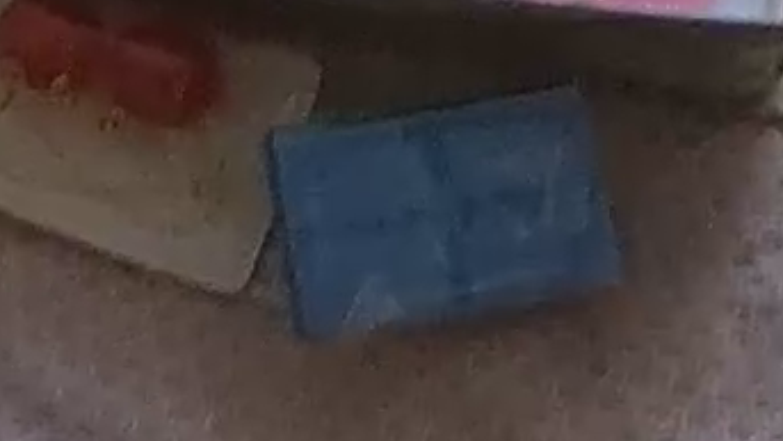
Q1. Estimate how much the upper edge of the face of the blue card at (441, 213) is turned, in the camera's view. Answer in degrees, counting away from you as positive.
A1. 3

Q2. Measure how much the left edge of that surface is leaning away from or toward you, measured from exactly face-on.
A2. Toward by 5 deg.

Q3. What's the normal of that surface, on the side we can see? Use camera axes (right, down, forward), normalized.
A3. [0.06, -0.04, -1.00]

